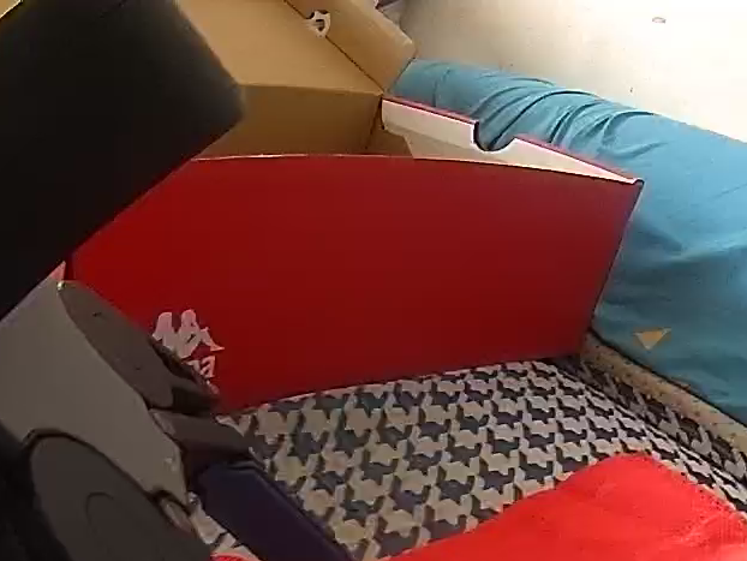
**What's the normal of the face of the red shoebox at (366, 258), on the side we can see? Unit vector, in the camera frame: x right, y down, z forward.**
[0.62, 0.37, -0.69]

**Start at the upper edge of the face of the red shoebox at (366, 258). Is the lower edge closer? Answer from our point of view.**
no

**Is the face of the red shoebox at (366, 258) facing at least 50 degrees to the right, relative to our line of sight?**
no

